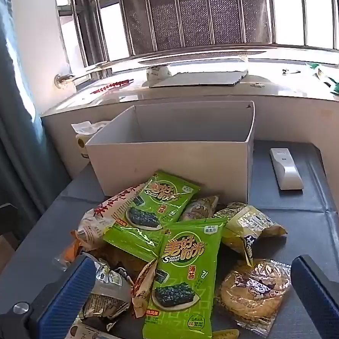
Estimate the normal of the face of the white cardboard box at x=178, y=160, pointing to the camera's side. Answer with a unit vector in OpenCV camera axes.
x=-0.29, y=0.56, z=-0.77

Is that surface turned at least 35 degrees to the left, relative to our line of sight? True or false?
False.

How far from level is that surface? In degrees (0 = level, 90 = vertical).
90 degrees.

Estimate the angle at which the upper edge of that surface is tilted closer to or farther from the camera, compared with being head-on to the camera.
33 degrees closer.

